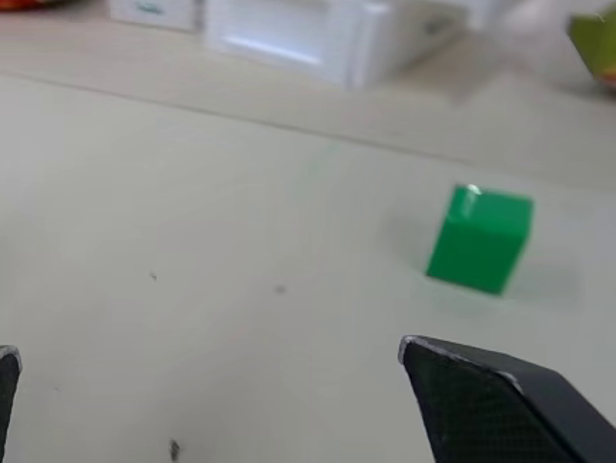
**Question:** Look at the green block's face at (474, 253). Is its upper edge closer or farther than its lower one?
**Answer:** Closer

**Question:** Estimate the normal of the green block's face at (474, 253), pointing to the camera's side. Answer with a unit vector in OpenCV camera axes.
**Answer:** (-0.24, 0.42, -0.88)

